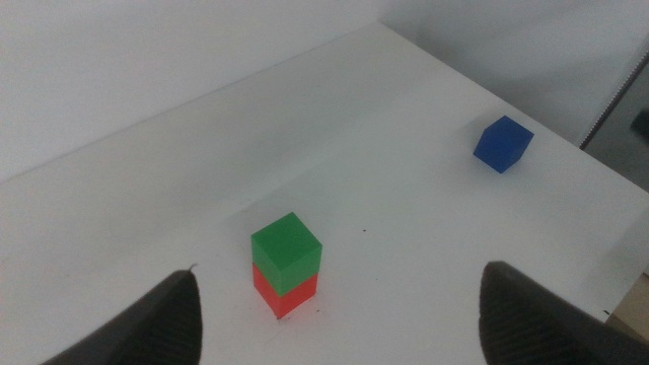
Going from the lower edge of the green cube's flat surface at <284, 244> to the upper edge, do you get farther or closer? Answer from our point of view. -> Farther.
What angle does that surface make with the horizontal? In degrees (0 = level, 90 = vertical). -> 1 degree.
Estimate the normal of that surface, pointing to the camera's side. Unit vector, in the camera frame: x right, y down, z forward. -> x=0.01, y=-0.64, z=-0.76
